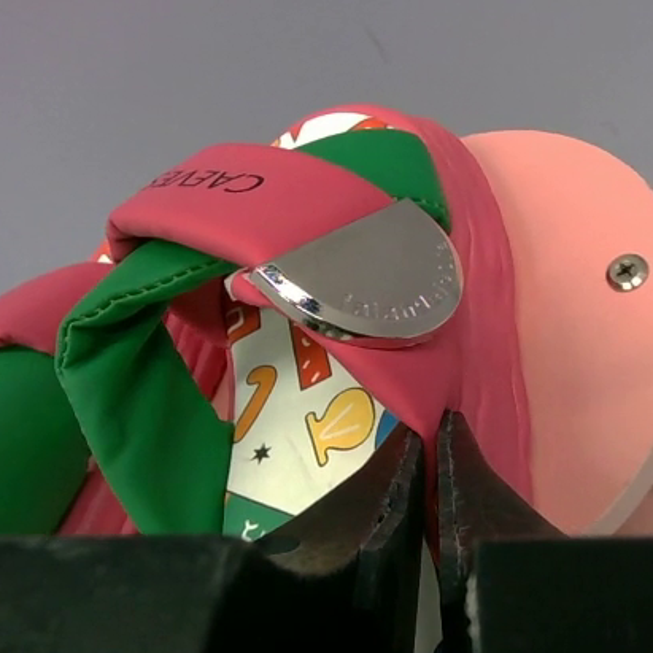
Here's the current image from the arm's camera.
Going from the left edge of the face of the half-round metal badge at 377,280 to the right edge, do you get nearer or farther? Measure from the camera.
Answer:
Farther
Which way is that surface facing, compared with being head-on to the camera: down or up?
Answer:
Up
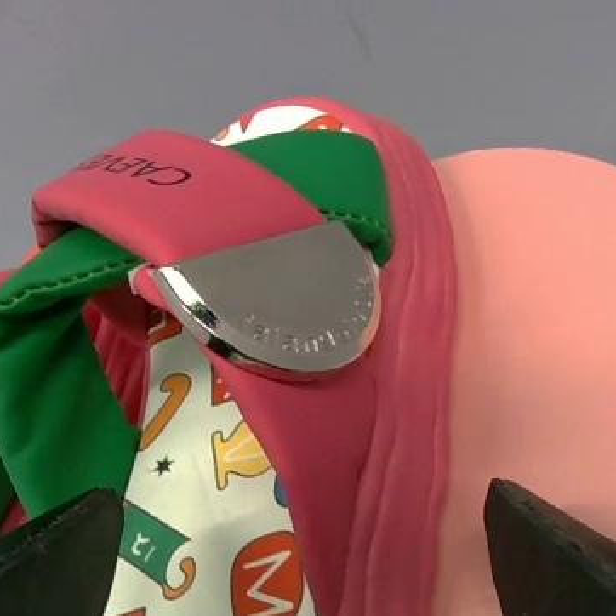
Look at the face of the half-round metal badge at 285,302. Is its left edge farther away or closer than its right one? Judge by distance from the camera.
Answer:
Closer
